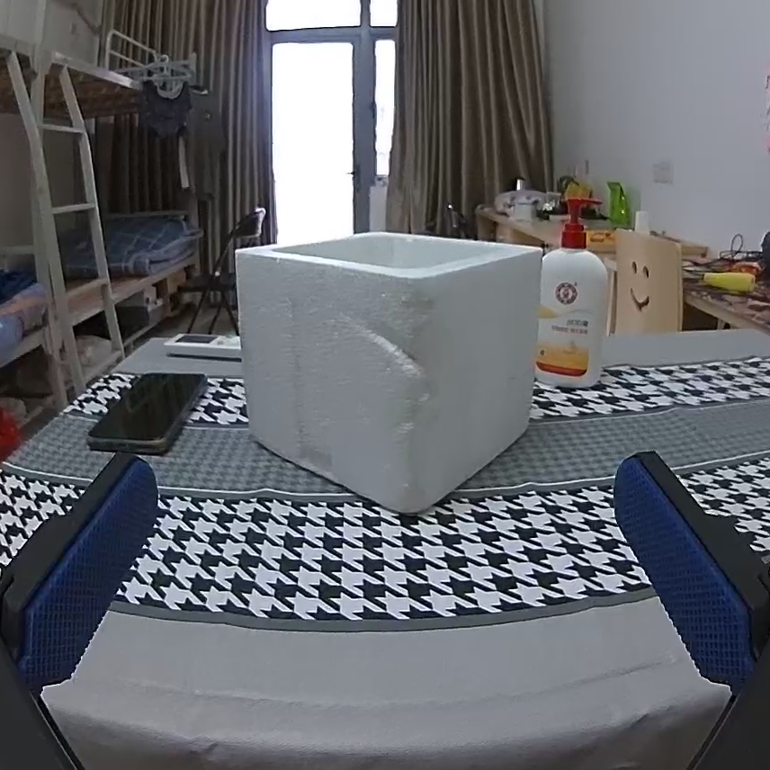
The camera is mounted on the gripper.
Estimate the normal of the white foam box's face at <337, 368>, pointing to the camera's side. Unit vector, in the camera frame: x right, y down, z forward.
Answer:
(-0.63, 0.28, -0.72)
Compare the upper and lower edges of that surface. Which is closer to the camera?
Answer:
upper
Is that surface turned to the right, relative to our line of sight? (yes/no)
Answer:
no
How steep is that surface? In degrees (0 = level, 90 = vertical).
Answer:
90°
